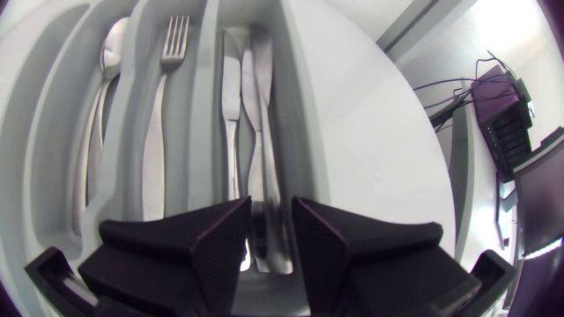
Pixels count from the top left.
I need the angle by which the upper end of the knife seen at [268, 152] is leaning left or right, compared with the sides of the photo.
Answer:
left by 5 degrees
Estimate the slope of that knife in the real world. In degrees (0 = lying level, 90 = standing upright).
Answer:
2 degrees
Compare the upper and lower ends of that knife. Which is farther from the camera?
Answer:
the upper end
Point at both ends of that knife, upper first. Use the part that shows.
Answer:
[259, 30] and [279, 274]
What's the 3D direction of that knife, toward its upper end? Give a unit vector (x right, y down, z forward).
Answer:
x=-0.10, y=-0.95, z=0.30
